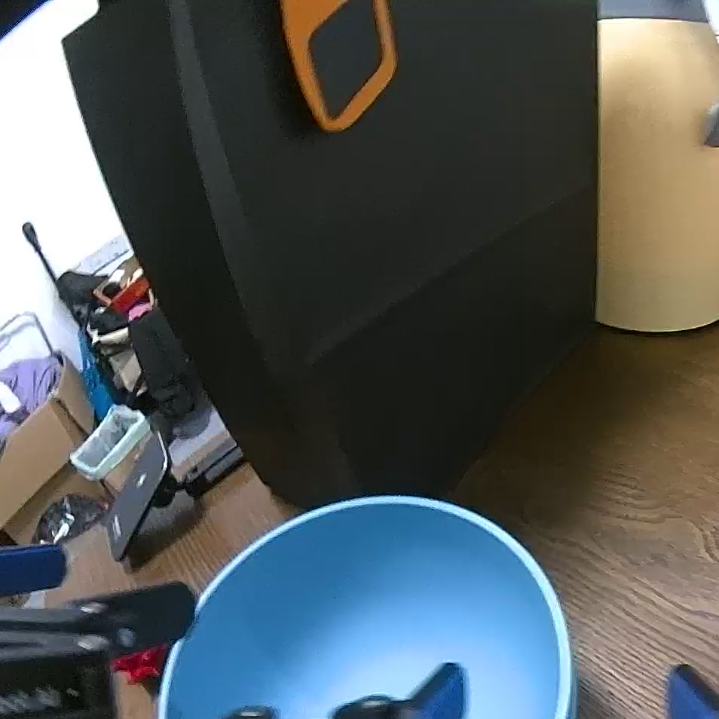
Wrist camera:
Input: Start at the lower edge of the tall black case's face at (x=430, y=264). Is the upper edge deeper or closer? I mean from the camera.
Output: closer
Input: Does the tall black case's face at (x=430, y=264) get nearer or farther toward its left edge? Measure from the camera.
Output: nearer
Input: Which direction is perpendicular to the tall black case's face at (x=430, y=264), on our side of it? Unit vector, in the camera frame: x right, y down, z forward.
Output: x=0.66, y=0.21, z=-0.72
